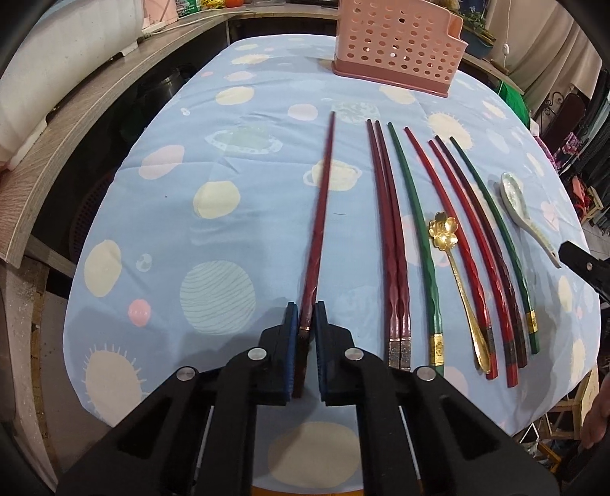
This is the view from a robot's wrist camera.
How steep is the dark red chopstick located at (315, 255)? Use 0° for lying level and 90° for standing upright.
0 deg

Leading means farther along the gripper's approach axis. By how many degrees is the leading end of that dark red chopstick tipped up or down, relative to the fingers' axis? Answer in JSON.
{"direction": "up", "degrees": 50}

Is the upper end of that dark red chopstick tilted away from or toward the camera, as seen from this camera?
away

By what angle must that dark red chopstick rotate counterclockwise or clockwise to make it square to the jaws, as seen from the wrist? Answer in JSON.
{"turn": "counterclockwise", "degrees": 10}

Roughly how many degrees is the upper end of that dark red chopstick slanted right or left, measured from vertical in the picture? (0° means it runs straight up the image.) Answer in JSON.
{"direction": "right", "degrees": 8}

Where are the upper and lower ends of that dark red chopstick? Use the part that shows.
(333, 111) and (294, 397)

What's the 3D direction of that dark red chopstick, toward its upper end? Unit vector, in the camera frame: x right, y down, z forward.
x=0.14, y=-0.90, z=0.42

